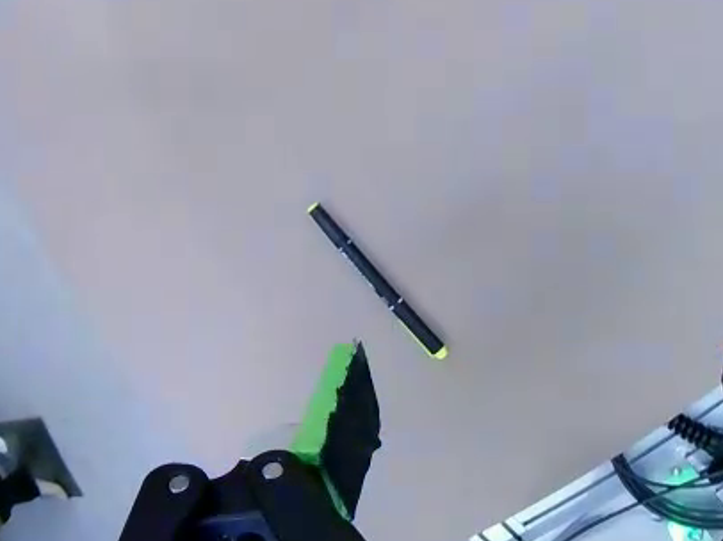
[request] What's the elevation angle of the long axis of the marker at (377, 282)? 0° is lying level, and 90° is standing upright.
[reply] 0°
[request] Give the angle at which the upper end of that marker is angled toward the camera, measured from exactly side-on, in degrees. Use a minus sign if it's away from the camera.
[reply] 3
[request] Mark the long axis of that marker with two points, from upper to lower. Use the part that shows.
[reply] (311, 205) and (445, 357)
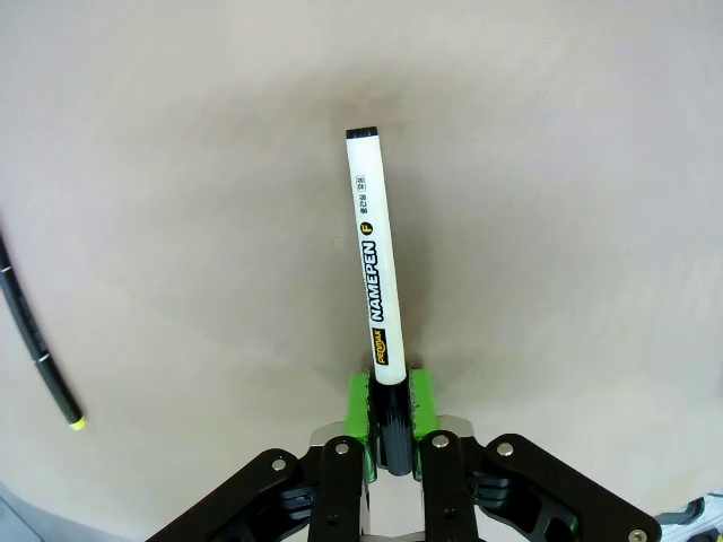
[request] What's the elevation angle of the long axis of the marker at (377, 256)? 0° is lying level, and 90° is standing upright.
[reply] 7°
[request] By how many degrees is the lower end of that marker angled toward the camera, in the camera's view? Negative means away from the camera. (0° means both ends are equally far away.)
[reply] -13
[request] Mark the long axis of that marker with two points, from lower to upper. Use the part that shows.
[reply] (393, 384) and (360, 128)
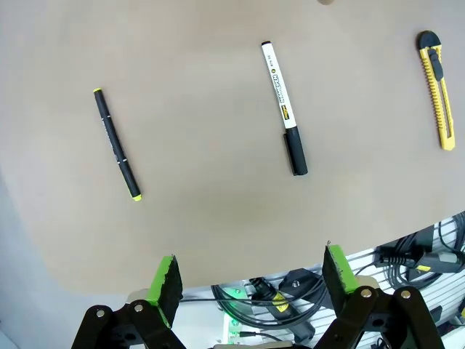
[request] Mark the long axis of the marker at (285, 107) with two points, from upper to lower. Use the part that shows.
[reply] (265, 41) and (301, 175)
